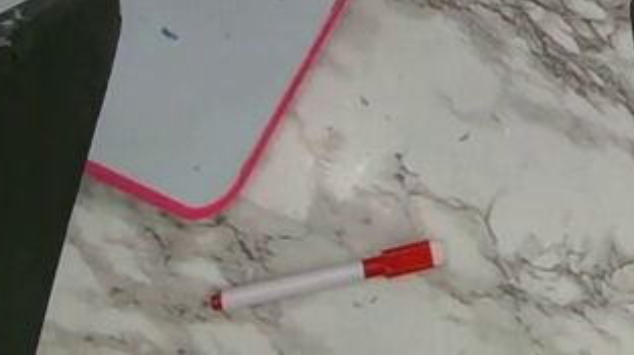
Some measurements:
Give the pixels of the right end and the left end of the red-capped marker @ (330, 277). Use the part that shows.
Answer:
(443, 251) and (212, 304)
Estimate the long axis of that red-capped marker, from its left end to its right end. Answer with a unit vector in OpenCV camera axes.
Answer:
[0.98, -0.18, -0.02]
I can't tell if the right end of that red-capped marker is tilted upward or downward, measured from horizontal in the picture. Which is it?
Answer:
up
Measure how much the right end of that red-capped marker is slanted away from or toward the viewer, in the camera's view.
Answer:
1 degree toward
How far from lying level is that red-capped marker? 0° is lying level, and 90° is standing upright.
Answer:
4 degrees
